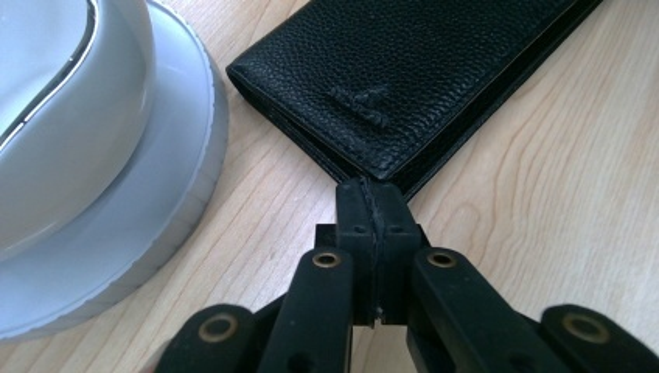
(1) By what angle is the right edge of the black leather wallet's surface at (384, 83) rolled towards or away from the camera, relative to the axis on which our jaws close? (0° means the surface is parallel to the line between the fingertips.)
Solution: towards by 6 degrees
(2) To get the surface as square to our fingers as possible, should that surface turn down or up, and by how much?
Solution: turn it down by 39 degrees
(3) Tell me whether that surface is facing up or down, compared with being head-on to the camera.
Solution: up
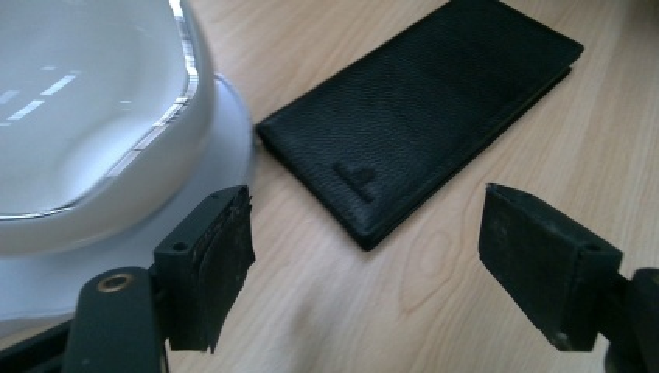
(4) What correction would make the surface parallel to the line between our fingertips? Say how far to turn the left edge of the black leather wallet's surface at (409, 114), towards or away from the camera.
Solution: turn it towards the camera by 2 degrees
